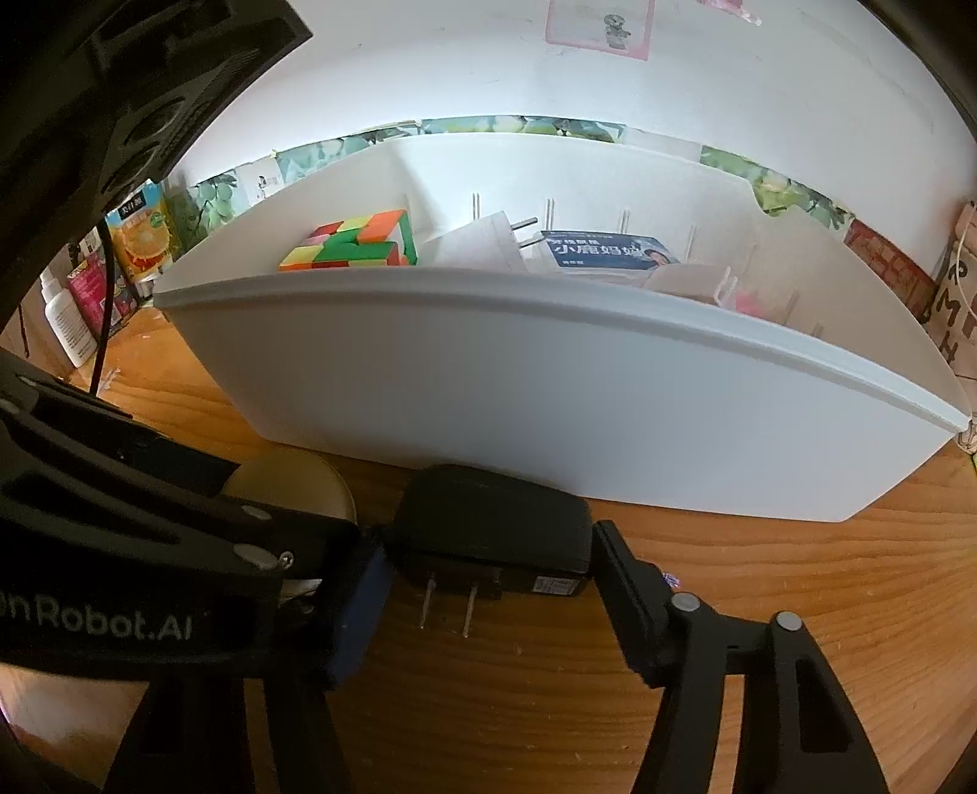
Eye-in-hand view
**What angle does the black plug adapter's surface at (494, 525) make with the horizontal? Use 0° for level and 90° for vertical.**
6 degrees.

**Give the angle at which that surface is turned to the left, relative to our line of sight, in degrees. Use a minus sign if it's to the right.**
-4

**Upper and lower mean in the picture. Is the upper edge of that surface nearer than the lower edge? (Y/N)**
N

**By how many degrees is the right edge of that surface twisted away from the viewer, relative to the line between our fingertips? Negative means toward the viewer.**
3

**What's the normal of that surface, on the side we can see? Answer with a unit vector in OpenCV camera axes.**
x=0.04, y=-0.74, z=-0.67

